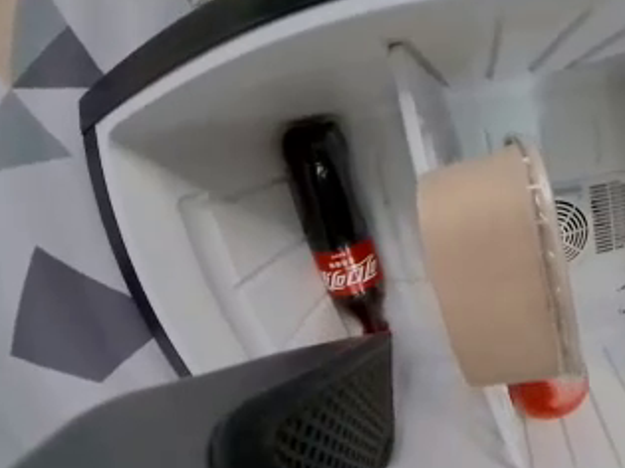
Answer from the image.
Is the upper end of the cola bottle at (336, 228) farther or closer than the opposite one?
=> closer
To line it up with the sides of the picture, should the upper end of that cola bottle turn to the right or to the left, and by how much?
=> turn it 18 degrees right
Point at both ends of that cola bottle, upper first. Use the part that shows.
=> (306, 119) and (377, 333)
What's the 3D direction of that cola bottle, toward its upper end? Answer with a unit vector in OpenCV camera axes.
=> [-0.32, -0.93, -0.19]
